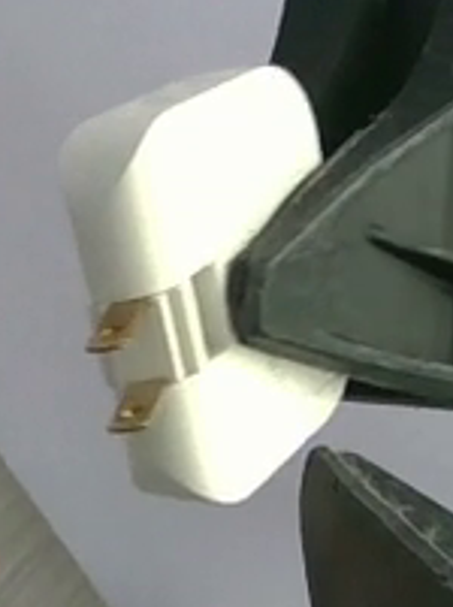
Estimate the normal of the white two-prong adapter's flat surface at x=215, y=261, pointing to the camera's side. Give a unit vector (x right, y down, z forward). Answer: (0.83, -0.02, -0.55)
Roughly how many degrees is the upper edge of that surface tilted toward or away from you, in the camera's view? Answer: Away by 4°.
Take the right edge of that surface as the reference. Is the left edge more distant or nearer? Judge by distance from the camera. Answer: Nearer.
